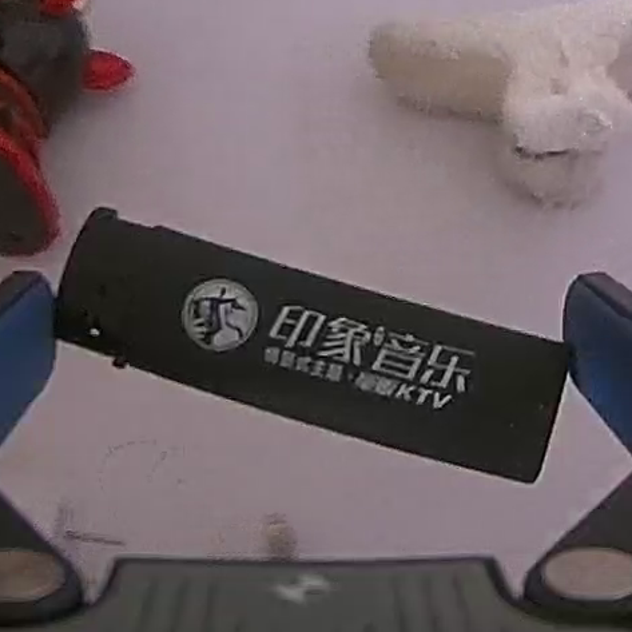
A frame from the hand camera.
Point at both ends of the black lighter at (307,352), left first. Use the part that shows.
(62,268) and (555,422)
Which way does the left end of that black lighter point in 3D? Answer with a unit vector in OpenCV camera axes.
x=-0.95, y=-0.30, z=0.07
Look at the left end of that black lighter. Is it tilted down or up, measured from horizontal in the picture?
up
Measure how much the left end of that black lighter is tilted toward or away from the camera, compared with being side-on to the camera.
away by 4°
